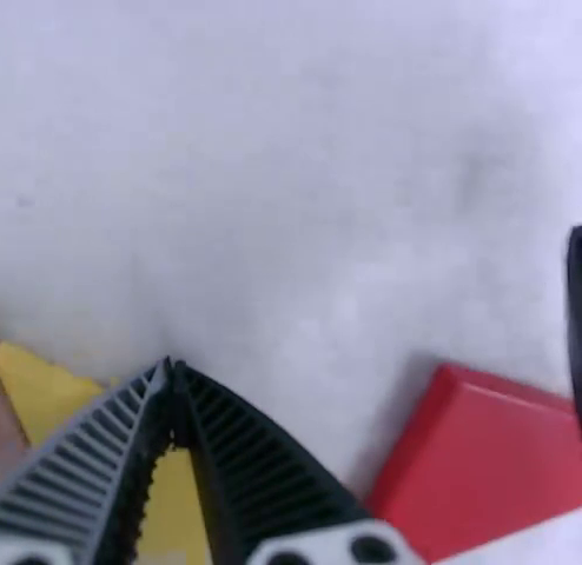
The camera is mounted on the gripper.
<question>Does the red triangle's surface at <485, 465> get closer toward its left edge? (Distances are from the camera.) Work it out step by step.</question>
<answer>Normal (right, down, forward): [0.14, 0.41, -0.90]
Result: Yes</answer>
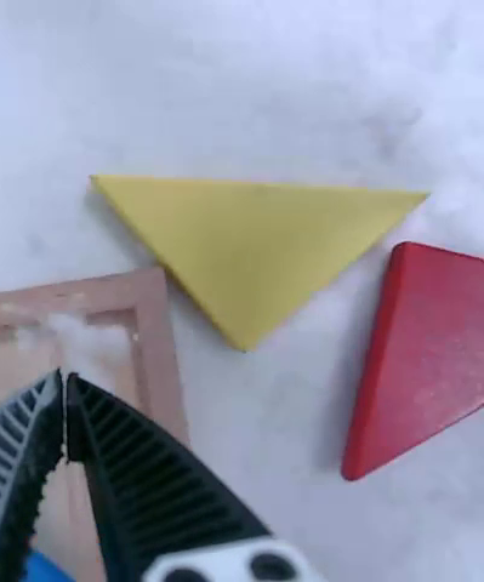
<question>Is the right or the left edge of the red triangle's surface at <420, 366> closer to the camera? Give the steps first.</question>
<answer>Normal (right, down, forward): [0.23, -0.10, -0.97]
Result: The left edge</answer>
